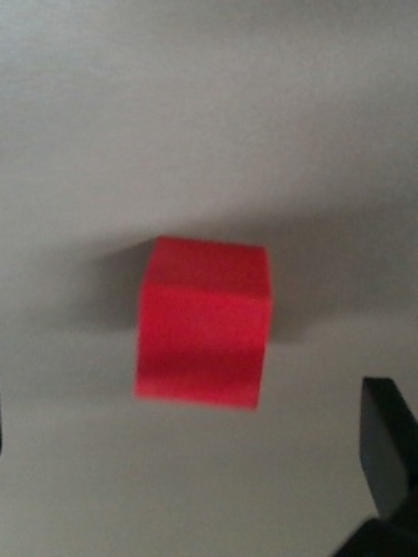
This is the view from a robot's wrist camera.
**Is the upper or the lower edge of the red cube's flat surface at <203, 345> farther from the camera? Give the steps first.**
Normal (right, down, forward): [-0.07, 0.38, -0.92]
Result: Lower

